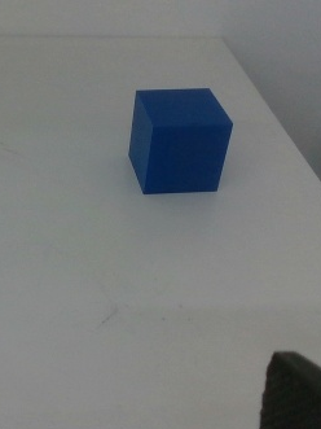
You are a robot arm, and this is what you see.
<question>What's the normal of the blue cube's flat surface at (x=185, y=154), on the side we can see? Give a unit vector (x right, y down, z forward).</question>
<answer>x=0.21, y=0.65, z=-0.73</answer>
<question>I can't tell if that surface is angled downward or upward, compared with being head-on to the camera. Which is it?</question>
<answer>downward</answer>
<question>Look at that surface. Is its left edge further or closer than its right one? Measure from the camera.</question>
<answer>closer</answer>
